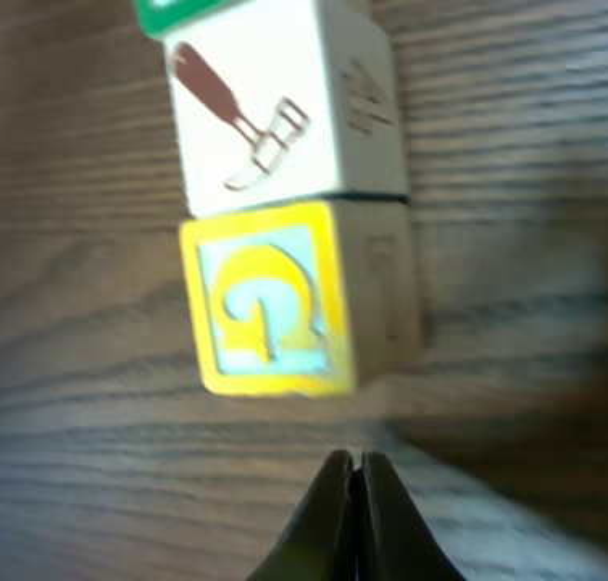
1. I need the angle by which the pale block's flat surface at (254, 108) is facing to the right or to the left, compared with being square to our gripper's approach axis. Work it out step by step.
Normal (right, down, forward): x=-0.51, y=0.14, z=-0.85
Fingers: x=0.10, y=-0.42, z=0.90
Result: to the left by 26°
